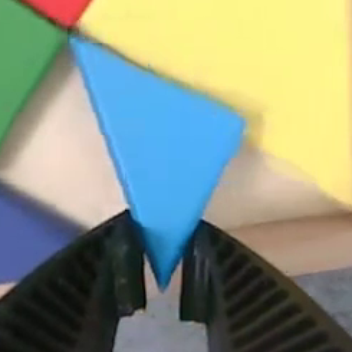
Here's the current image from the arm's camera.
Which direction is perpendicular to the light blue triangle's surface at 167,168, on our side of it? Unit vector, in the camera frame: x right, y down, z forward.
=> [0.18, 0.01, -0.98]
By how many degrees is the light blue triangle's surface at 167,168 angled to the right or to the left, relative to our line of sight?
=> 10° right
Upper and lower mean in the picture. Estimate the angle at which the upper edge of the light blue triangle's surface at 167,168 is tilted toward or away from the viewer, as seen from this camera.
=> 0°
